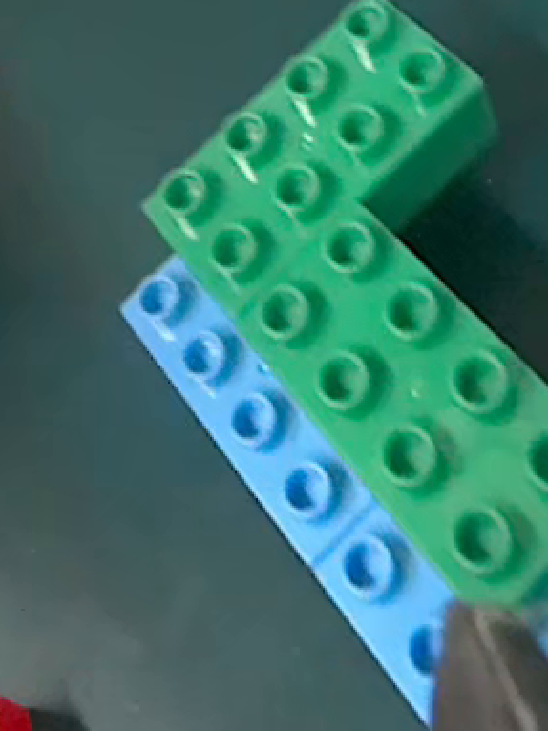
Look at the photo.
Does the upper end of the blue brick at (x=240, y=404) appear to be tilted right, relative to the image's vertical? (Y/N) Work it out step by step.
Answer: Ends: upper (x=144, y=282); lower (x=343, y=536)
Result: N
